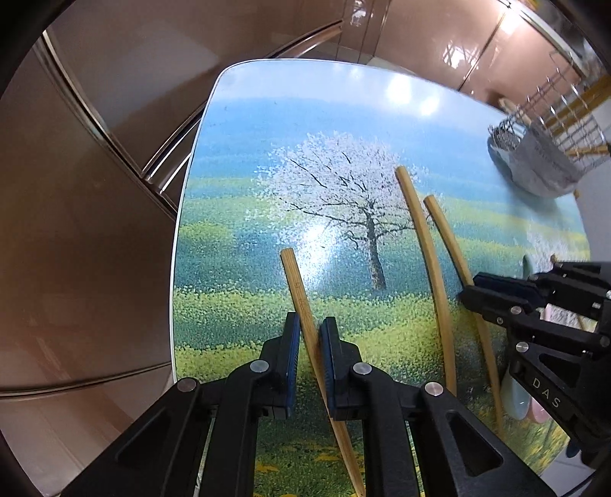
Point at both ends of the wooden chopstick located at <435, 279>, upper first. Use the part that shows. <399, 166> and <451, 396>
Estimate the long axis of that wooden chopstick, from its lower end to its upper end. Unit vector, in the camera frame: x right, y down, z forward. x=-0.17, y=-0.95, z=0.28
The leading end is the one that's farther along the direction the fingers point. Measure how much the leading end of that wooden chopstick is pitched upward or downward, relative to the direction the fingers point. Up by 61°.
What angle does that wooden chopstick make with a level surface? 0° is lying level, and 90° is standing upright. 0°.
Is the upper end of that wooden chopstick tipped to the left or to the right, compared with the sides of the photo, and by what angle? Left by 13°.
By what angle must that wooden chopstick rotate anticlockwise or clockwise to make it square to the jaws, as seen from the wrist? Turn it clockwise by 12°.
